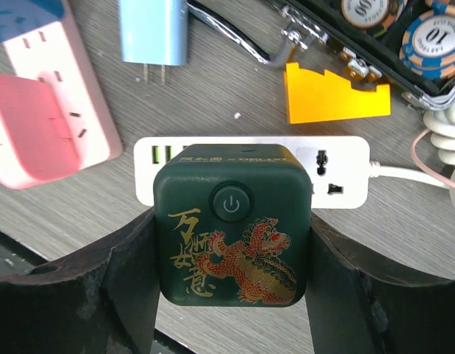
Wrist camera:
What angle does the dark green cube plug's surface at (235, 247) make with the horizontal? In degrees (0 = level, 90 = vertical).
5 degrees

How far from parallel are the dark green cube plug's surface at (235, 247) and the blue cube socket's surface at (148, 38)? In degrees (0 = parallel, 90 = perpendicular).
15 degrees

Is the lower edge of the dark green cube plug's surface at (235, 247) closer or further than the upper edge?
further

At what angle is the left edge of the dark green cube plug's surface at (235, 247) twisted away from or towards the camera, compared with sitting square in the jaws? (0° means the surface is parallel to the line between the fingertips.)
0 degrees

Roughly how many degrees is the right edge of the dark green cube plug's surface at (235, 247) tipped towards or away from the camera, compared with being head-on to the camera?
towards the camera by 1 degree

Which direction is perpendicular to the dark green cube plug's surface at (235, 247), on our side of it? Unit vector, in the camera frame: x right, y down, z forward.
x=-0.04, y=0.12, z=-0.99

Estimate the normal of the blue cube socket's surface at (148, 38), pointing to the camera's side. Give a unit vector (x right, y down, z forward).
x=-0.14, y=0.35, z=-0.92

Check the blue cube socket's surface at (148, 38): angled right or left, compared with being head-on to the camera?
left

